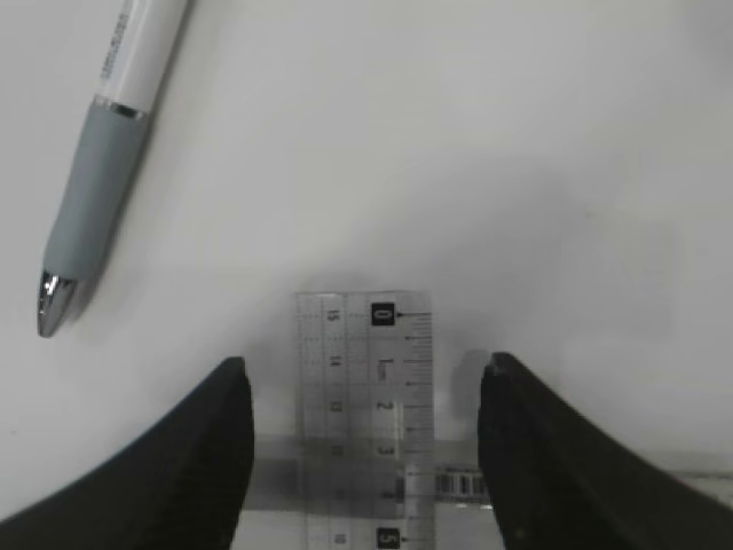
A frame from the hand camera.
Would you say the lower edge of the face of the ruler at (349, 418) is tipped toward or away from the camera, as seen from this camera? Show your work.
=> Normal (right, down, forward): (-0.15, 0.13, -0.98)
Result: away from the camera
